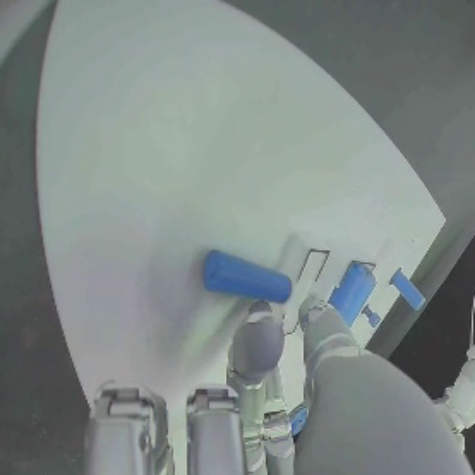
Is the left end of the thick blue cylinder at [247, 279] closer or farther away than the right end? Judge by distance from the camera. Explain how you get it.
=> Ends: left [203, 269]; right [291, 291]
Axis, right to left (right, down, forward): x=-0.79, y=-0.25, z=-0.56
Result: Closer
